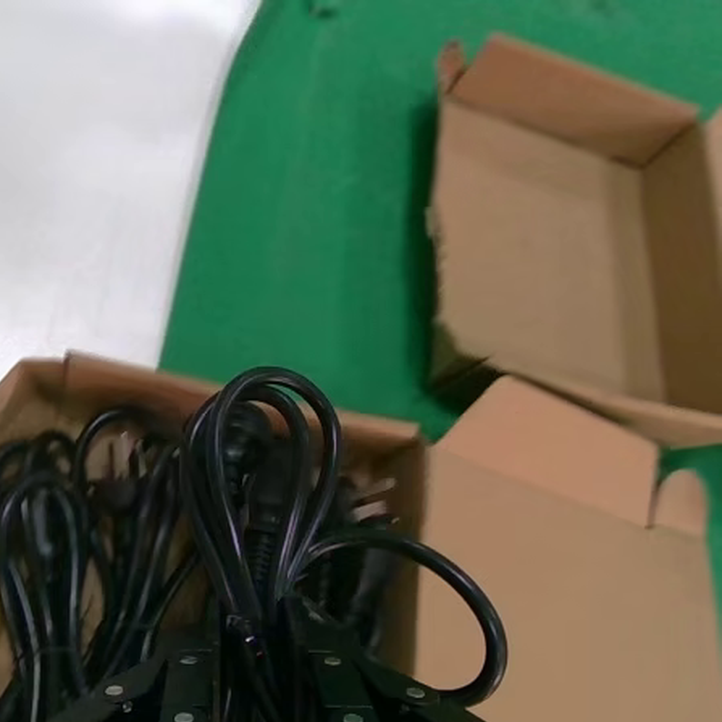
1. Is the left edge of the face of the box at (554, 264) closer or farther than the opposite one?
closer
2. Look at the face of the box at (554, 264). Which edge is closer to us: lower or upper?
the lower edge
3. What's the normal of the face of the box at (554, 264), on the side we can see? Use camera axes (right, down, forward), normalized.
x=0.43, y=-0.35, z=-0.83
